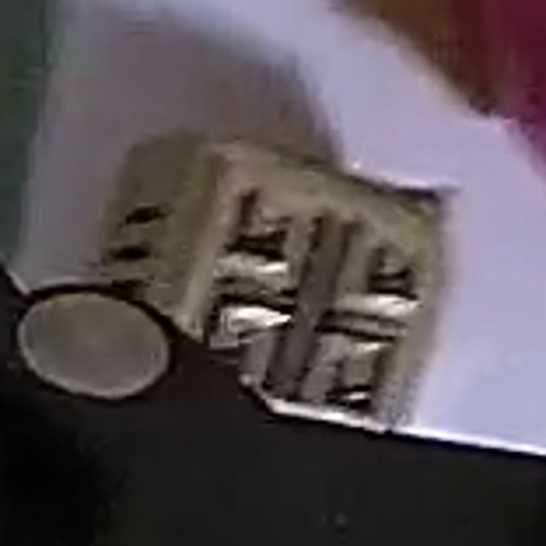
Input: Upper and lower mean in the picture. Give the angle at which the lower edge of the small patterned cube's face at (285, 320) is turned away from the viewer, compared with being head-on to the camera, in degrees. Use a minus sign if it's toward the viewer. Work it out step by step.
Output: Normal (right, down, forward): x=0.43, y=-0.01, z=-0.90
Result: 0
